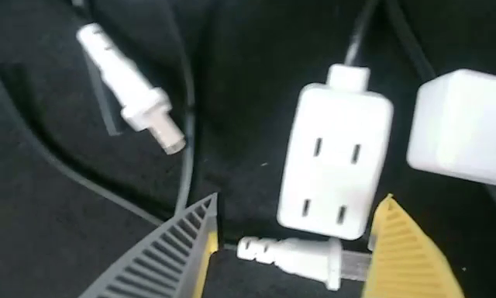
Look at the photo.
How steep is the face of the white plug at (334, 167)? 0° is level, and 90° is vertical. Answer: 2 degrees
